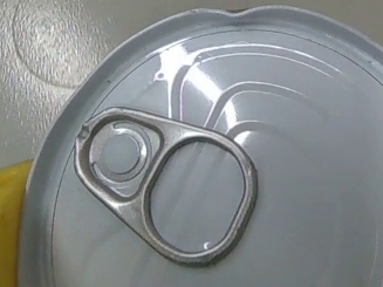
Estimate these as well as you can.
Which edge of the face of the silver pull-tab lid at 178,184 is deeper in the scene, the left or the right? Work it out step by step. Normal (right, down, forward): x=-0.18, y=-0.11, z=-0.98
Result: Left
